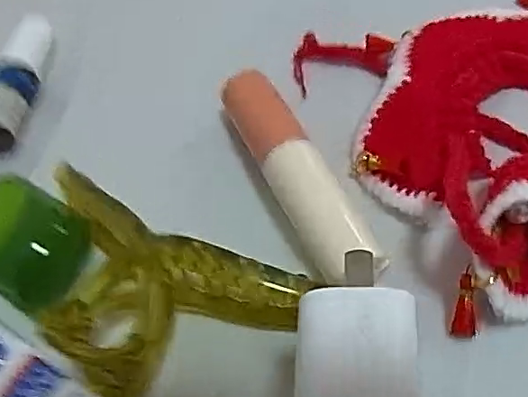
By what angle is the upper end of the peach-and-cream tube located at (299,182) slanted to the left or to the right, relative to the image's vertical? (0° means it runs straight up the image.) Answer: 31 deg left
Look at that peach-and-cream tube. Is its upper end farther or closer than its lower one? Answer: Farther
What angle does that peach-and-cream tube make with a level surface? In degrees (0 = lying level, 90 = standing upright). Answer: 1 deg
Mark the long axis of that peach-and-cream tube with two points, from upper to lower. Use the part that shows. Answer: (235,75) and (363,289)
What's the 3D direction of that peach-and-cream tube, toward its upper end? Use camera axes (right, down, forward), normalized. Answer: x=-0.41, y=-0.73, z=0.54
